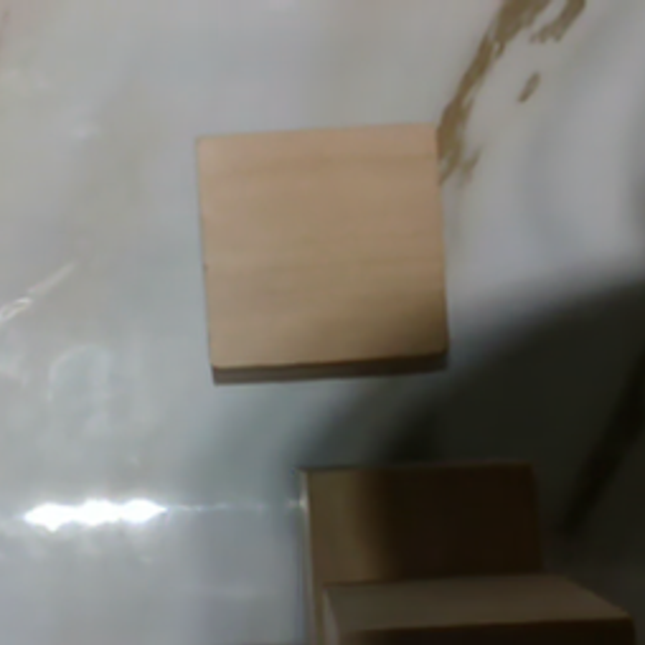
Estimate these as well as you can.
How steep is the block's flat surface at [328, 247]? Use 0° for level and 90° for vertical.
1°
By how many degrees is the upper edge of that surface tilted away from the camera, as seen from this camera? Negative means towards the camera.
11
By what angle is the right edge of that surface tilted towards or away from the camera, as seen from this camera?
Away by 6°
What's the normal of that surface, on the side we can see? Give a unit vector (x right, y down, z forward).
[0.09, -0.13, -0.99]
